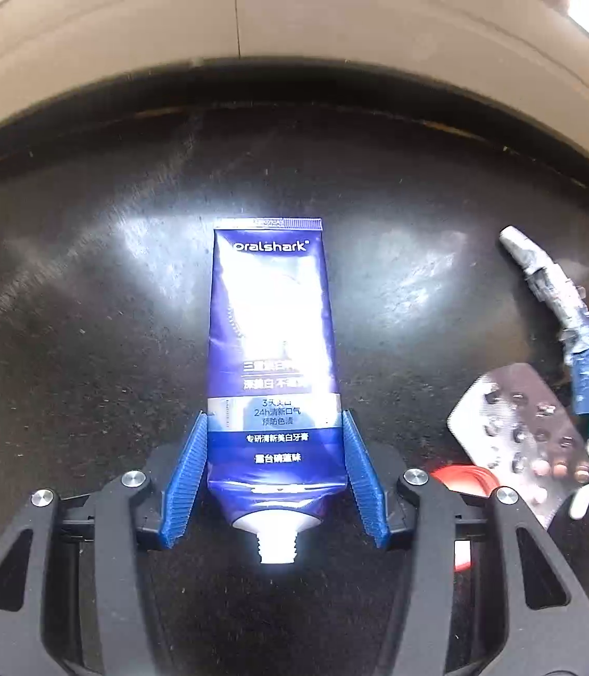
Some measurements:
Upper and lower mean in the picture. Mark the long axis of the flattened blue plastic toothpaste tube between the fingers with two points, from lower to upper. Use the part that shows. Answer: (275, 564) and (271, 217)
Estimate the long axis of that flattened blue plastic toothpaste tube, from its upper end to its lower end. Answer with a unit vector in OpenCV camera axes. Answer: (0.04, 0.92, -0.39)
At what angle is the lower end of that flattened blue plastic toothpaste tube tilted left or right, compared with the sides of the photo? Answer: 1° right.
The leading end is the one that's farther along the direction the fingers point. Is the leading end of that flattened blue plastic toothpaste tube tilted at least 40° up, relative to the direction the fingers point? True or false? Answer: True.
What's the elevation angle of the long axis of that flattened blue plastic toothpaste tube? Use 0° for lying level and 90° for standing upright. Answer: 6°.
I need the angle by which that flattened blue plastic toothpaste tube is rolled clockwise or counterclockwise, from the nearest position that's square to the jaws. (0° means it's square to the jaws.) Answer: 1° counterclockwise.
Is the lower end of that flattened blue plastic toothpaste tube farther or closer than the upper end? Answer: Closer.
